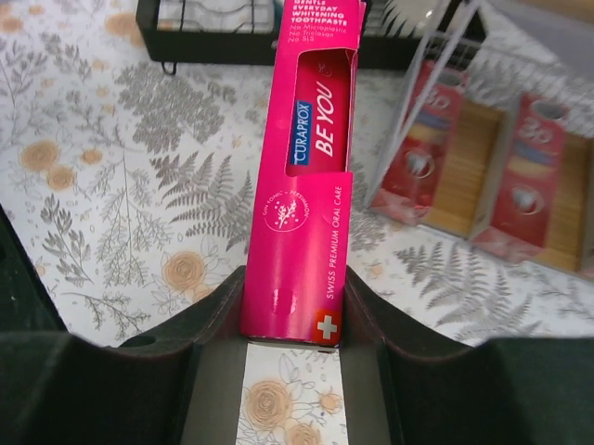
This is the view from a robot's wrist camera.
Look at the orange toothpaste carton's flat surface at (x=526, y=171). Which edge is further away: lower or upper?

The upper edge

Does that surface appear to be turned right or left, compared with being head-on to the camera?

Right

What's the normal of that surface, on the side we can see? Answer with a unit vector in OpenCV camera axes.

(0.08, -0.41, -0.91)

